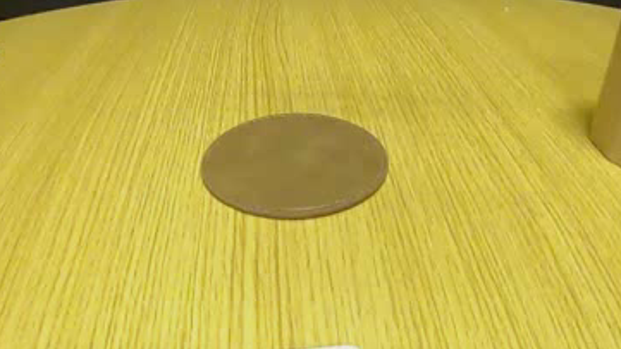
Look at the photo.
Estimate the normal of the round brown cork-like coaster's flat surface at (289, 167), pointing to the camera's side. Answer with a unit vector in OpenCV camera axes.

[-0.01, -0.81, -0.59]

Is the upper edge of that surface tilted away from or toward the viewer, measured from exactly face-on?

Away.

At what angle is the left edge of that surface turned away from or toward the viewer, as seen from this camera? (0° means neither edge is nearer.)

3 deg away.

